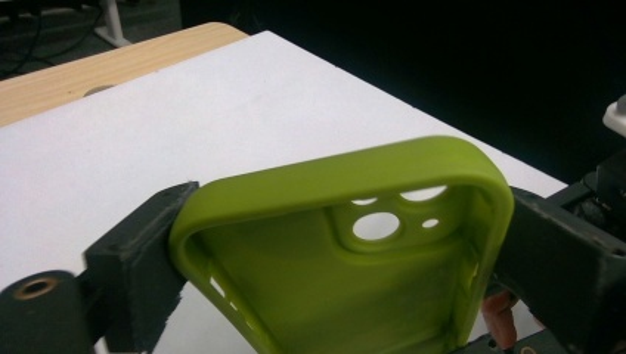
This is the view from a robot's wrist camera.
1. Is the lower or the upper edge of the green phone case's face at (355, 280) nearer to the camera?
upper
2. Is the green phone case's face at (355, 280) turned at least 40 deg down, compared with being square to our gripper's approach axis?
no
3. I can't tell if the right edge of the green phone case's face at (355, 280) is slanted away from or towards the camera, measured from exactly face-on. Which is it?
away
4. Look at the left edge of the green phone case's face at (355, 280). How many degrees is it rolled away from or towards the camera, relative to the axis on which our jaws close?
towards by 5 deg
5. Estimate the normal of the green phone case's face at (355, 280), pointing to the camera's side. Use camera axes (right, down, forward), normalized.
(0.08, 0.56, -0.83)
